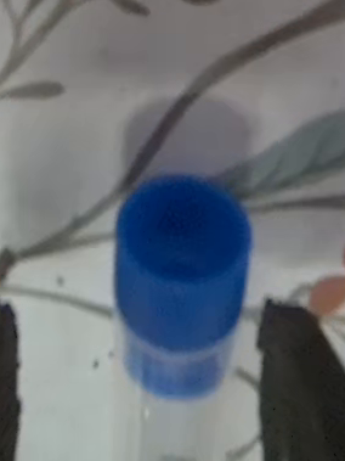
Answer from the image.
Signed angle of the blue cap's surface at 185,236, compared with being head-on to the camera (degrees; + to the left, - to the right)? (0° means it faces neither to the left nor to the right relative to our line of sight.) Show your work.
Normal (right, down, forward): (-0.05, -0.41, -0.91)
Result: 2
